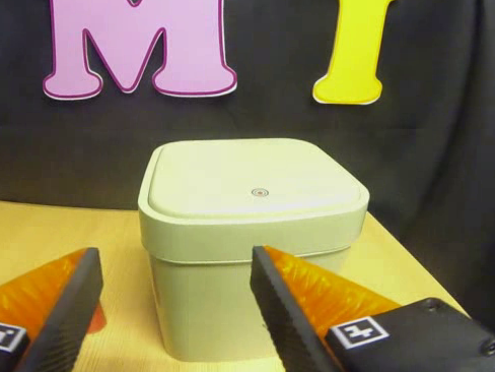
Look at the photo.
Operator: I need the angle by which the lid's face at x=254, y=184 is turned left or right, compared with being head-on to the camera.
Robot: 6° right.
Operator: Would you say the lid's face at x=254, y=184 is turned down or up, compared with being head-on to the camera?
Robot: Up.
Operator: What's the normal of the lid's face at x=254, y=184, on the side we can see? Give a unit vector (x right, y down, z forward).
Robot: [0.04, -0.88, -0.47]
